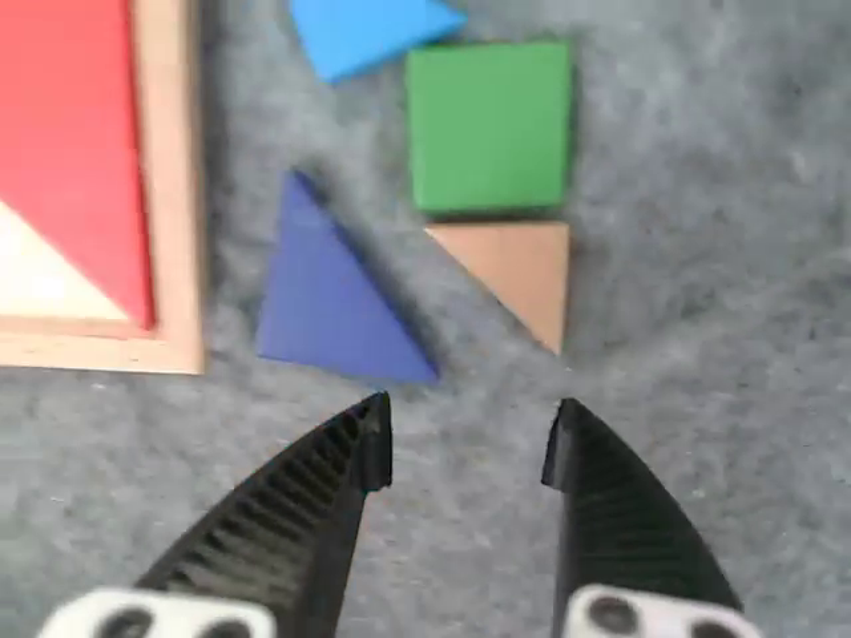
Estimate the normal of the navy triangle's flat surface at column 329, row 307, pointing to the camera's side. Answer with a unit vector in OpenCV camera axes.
[0.04, 0.32, -0.95]
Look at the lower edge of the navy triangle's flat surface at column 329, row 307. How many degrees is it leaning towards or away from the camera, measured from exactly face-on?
18 degrees away
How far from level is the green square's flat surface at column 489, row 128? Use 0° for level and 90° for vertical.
1 degree
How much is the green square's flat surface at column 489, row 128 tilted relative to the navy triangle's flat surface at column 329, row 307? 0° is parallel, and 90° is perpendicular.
3 degrees
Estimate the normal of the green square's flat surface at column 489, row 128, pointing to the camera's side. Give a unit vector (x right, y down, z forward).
[-0.01, 0.35, -0.94]
